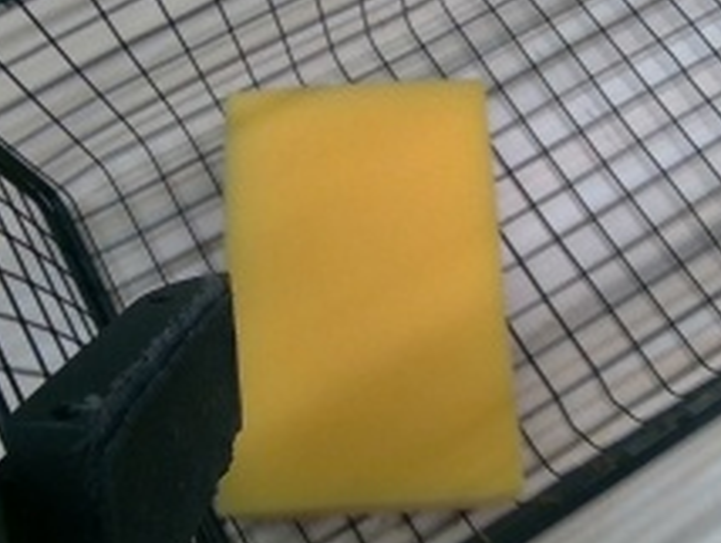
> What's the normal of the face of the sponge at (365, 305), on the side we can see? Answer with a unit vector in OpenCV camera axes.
x=-0.10, y=-0.29, z=-0.95
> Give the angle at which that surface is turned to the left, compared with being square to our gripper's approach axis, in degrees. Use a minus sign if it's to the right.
-1
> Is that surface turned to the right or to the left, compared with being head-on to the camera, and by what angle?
to the left by 5 degrees
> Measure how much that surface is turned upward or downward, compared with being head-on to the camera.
upward by 14 degrees
